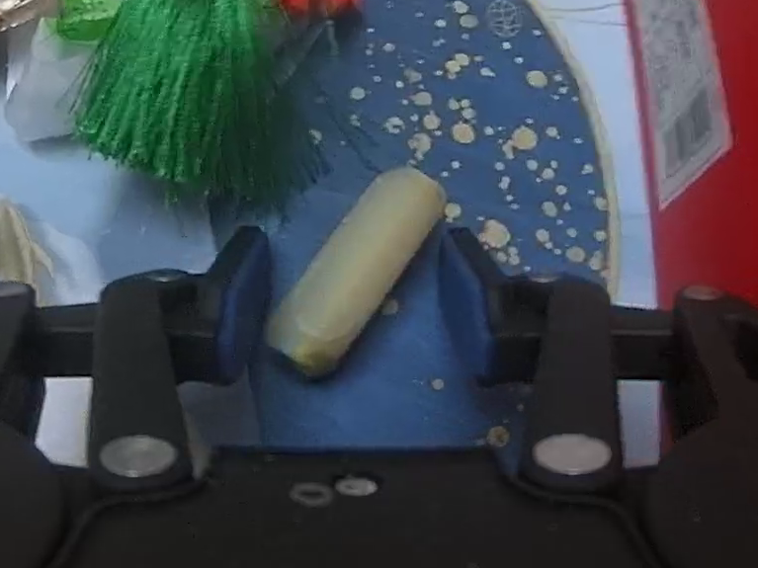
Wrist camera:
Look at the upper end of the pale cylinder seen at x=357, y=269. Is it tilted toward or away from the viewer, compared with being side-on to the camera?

away

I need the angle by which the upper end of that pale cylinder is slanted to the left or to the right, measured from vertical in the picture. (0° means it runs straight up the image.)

right by 34°

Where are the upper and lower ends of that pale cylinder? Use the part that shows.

x=421, y=172 and x=291, y=364

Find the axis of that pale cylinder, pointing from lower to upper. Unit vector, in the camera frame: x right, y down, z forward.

[0.53, -0.82, 0.23]

